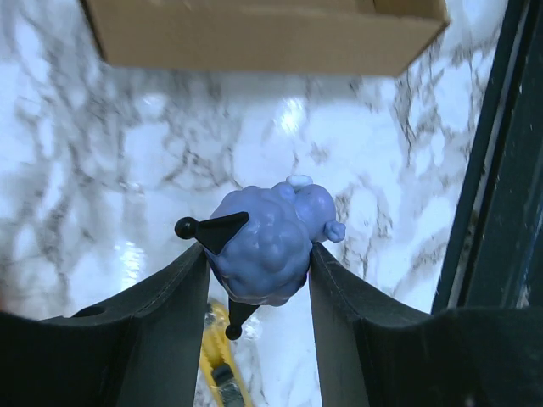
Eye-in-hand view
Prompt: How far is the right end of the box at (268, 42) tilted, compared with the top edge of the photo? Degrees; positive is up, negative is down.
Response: -2

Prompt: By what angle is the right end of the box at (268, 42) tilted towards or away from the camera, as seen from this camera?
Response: Away from the camera by 19 degrees.

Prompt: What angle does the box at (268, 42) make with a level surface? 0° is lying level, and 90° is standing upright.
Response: 0 degrees.

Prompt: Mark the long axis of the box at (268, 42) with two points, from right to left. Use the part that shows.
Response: (442, 50) and (88, 35)

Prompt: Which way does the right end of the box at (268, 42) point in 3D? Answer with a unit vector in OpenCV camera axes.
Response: x=0.96, y=-0.09, z=0.26

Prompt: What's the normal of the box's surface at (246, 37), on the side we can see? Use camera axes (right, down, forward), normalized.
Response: x=0.14, y=0.97, z=-0.21

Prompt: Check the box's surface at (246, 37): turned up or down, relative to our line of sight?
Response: Down.

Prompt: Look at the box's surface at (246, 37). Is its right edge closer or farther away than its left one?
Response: Farther away.

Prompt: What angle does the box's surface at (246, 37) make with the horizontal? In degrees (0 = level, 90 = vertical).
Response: 69 degrees.

